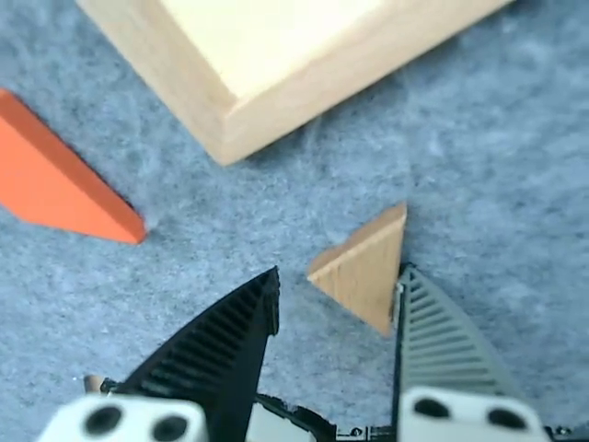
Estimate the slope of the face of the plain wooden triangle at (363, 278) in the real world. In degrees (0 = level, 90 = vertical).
5 degrees

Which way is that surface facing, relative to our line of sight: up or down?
Down

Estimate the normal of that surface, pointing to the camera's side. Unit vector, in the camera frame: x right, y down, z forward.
(-0.13, 0.56, -0.82)

